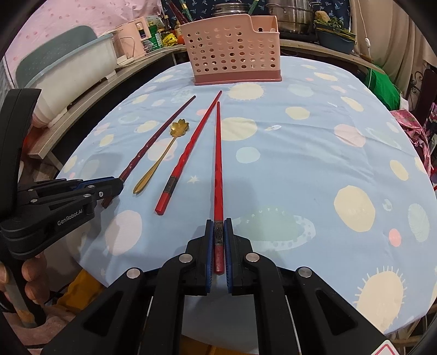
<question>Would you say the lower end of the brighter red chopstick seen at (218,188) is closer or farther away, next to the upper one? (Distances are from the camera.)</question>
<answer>closer</answer>
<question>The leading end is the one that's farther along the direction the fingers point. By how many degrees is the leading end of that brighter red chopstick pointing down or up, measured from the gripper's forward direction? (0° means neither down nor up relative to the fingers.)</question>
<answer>36 degrees up</answer>
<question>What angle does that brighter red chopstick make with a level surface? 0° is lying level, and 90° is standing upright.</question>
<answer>3 degrees</answer>
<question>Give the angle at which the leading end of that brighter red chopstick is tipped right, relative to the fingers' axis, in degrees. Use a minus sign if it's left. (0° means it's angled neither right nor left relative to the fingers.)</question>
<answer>-1</answer>
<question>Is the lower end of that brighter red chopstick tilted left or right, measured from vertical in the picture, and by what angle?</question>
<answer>0 degrees</answer>
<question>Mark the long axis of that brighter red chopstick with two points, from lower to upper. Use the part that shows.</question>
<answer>(219,274) and (218,101)</answer>
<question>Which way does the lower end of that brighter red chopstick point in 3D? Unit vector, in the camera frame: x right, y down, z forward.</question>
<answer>(0.00, 0.75, -0.66)</answer>
